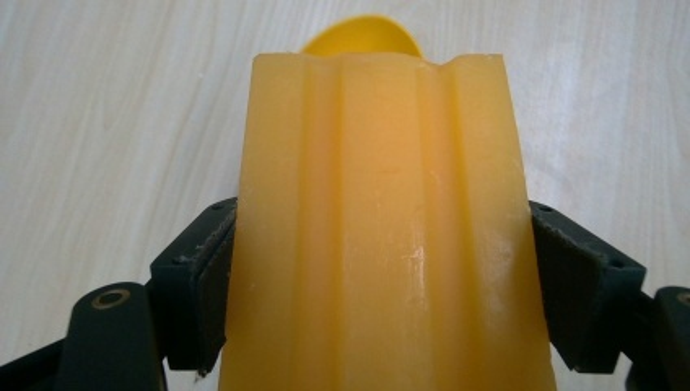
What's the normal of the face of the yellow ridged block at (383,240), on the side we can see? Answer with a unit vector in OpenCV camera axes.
[0.00, -0.24, -0.97]
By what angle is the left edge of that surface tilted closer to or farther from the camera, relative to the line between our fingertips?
0 degrees
